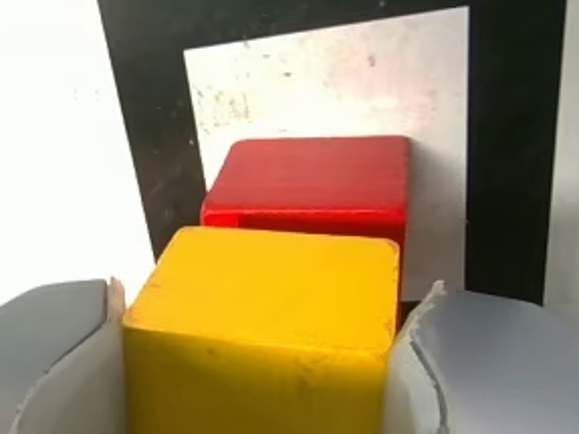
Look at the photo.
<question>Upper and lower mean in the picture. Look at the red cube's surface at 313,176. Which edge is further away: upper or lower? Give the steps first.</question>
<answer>Normal (right, down, forward): [-0.02, -0.92, -0.39]
Result: Upper</answer>
